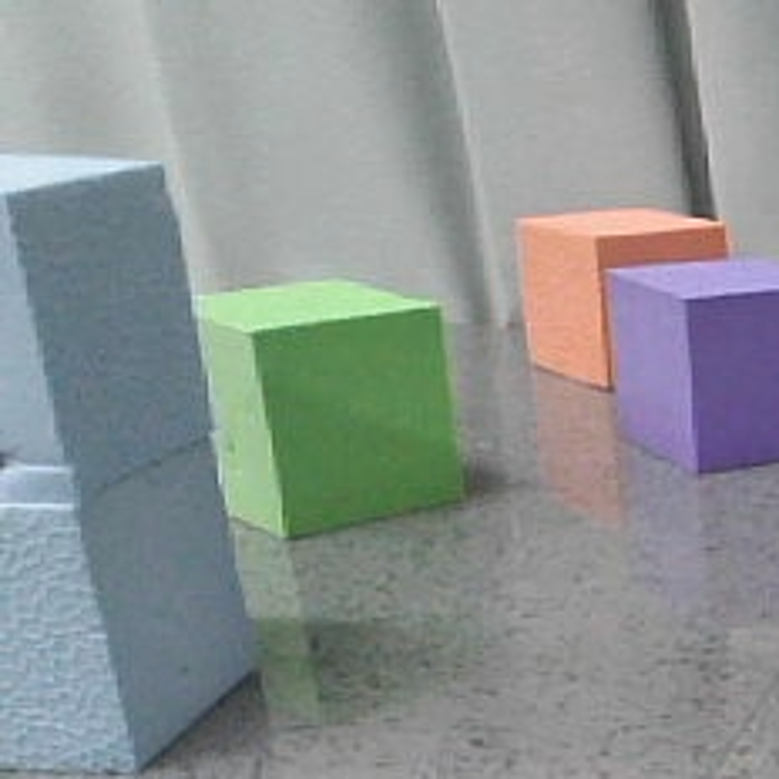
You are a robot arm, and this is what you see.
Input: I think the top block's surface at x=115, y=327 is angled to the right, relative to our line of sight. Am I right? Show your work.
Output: Normal (right, down, forward): x=0.92, y=-0.01, z=-0.39
Result: yep
